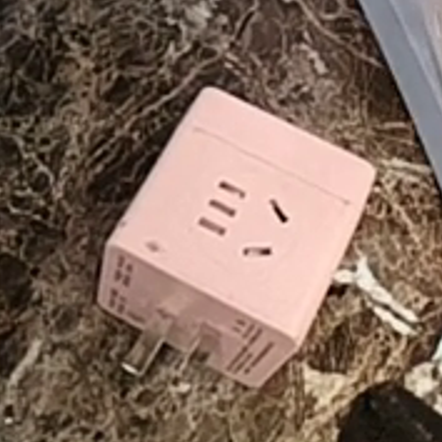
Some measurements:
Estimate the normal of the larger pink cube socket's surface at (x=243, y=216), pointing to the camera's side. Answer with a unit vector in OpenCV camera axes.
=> [0.16, -0.39, -0.91]
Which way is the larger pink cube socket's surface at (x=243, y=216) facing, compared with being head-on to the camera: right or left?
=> Right
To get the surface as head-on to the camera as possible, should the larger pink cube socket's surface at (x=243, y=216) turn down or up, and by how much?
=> Turn it down by 24°
